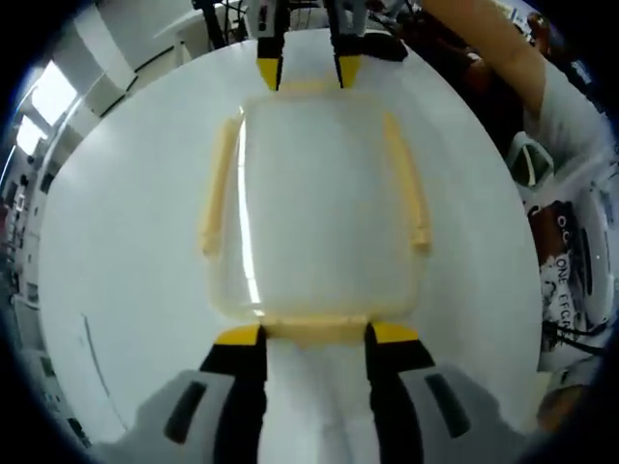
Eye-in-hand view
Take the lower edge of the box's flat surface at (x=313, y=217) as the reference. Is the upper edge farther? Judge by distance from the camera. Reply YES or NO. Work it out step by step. Normal (right, down, forward): x=-0.05, y=-0.26, z=-0.96
Result: YES
